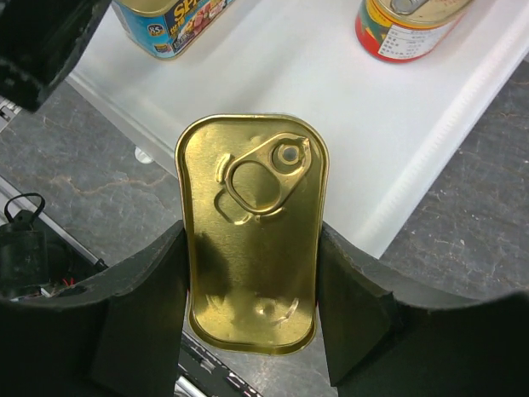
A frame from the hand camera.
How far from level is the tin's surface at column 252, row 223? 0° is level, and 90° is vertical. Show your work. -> Normal (right, down, forward): [-0.04, 0.19, -0.98]
Up: [0.02, -0.22, -0.98]
Result: 24 deg.
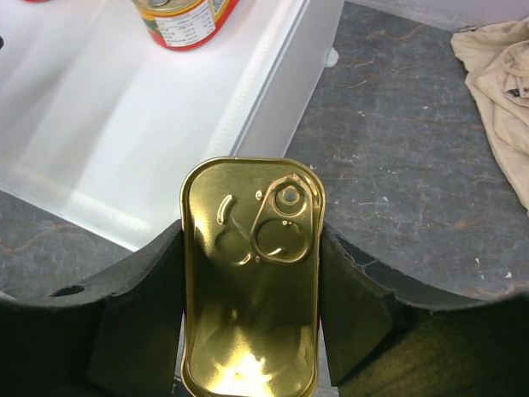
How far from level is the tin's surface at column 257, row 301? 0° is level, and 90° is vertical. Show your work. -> Normal (right, down, forward): [-0.04, 0.01, -1.00]
Up: [-0.02, -0.21, -0.98]
Result: 13 deg.
